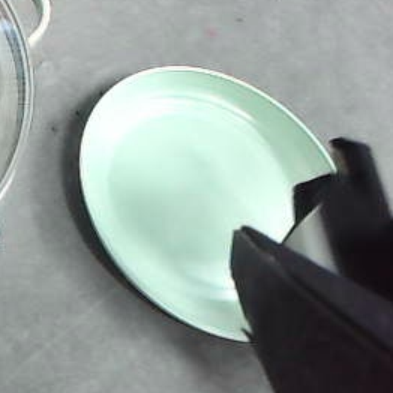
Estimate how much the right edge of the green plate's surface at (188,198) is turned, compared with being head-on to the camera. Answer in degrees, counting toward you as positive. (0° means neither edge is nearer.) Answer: -30
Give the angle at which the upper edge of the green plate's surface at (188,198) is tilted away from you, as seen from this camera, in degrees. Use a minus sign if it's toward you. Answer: 29
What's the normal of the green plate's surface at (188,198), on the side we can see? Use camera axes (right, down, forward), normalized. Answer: (0.46, -0.43, -0.78)
